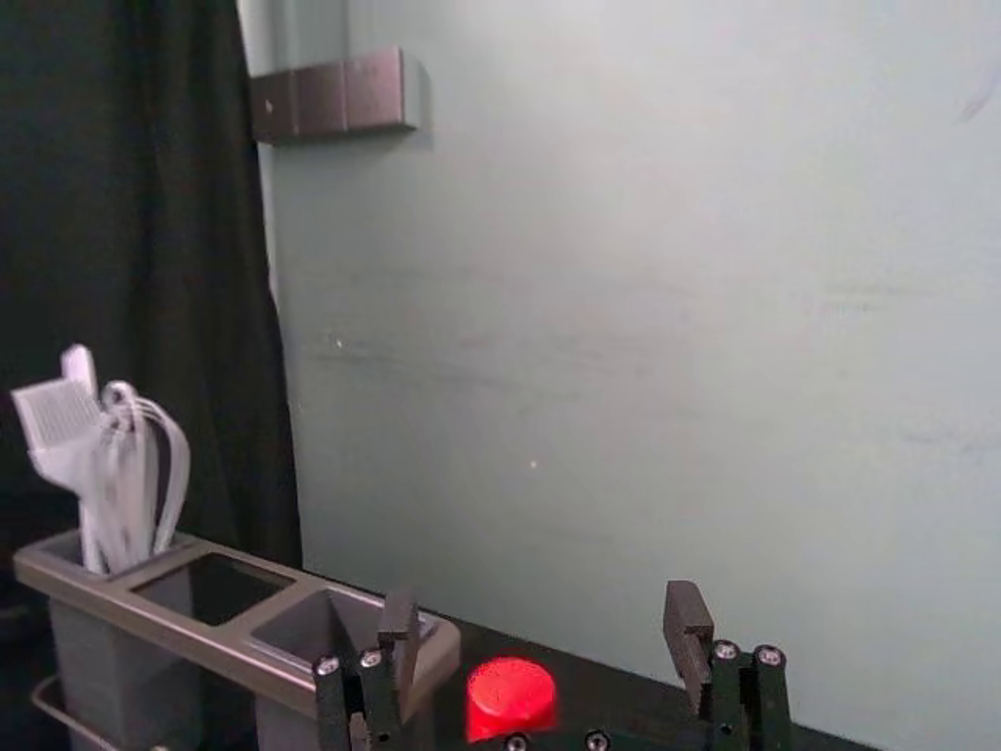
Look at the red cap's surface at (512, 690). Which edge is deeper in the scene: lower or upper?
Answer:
Upper.
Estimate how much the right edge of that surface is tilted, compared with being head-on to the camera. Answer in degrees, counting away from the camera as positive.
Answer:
0
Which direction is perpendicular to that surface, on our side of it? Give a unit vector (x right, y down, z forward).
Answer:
(-0.01, -0.95, -0.32)
